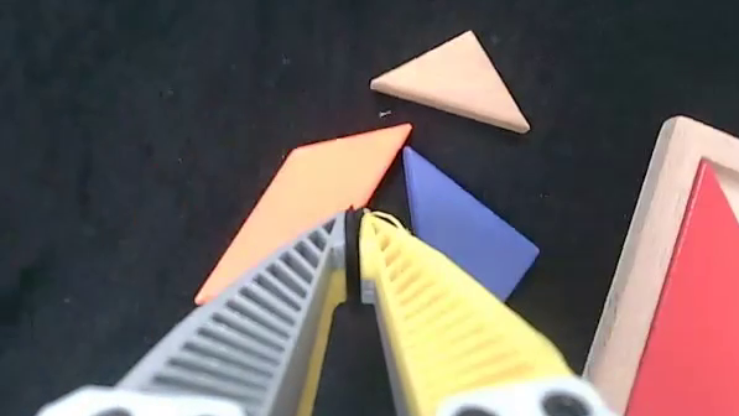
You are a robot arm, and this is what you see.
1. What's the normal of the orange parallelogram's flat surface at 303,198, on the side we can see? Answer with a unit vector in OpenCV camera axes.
x=0.06, y=-0.08, z=-0.99
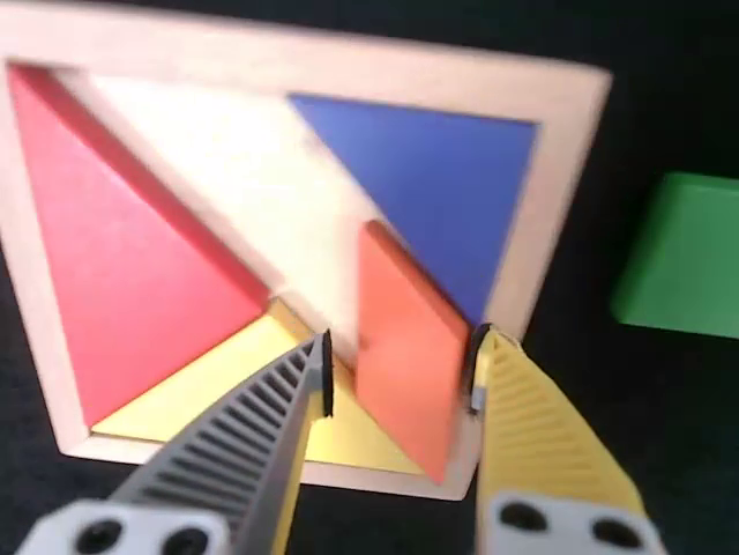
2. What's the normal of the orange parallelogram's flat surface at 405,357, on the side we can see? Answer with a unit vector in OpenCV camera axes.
x=-0.31, y=0.50, z=-0.81
